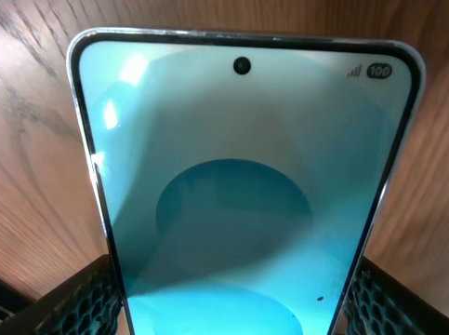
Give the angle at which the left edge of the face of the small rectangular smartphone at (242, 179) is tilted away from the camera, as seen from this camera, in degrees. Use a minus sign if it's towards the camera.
2
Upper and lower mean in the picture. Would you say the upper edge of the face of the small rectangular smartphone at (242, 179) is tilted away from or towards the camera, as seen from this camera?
towards
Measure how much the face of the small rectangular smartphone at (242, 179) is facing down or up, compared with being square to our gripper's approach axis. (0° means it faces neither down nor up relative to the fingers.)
2° down
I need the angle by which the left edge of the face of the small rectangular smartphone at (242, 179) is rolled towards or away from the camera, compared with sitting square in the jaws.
4° away
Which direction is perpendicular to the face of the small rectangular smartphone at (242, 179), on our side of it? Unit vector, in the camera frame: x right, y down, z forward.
x=-0.08, y=0.47, z=-0.88
